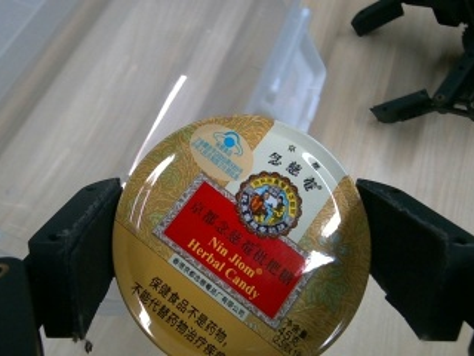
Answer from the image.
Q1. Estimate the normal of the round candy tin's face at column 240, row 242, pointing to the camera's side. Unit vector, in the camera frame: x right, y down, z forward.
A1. x=0.10, y=-0.13, z=-0.99

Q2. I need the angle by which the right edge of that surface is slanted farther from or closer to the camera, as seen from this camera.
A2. 6° farther from the camera

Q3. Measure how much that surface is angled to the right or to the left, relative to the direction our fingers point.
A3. 1° to the right

